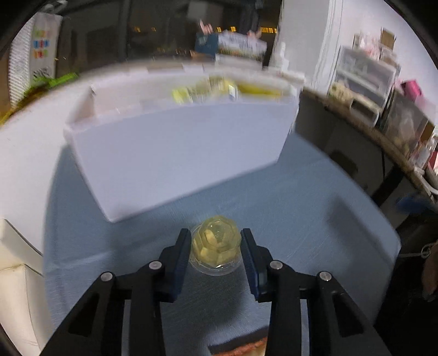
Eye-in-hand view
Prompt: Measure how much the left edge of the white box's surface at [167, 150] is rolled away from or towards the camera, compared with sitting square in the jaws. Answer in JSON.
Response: {"direction": "towards", "degrees": 32}

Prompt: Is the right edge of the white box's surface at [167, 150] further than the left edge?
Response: Yes

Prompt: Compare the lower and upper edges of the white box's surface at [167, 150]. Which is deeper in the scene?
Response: Lower

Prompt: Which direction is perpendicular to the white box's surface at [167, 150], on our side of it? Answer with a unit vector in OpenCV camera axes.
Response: x=0.54, y=0.63, z=-0.56

